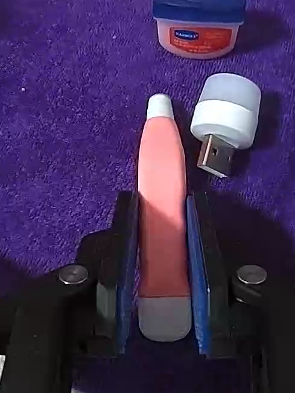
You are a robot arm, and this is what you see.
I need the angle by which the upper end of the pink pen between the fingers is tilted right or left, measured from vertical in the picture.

Left by 2 degrees.

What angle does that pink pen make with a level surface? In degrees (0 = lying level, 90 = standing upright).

7 degrees.

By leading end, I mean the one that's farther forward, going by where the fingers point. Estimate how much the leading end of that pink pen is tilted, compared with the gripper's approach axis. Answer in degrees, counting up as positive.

41

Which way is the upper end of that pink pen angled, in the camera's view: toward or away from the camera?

Away.

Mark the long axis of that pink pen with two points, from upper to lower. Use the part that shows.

(159, 94) and (166, 341)

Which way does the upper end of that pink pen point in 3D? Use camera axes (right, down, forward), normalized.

(-0.01, -0.94, 0.35)

